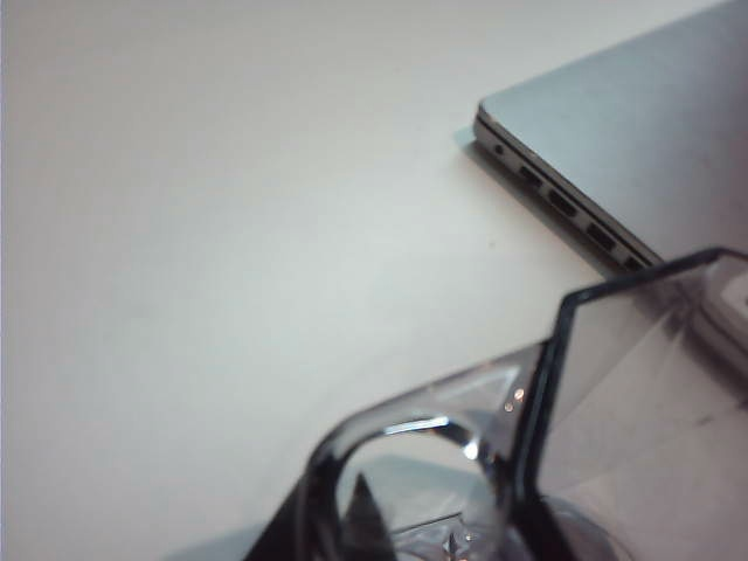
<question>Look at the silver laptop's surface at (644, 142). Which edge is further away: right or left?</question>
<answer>Right</answer>
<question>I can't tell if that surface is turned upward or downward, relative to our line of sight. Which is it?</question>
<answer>Up</answer>
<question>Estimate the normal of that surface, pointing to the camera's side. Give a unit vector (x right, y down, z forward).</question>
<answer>[0.18, -0.58, -0.80]</answer>
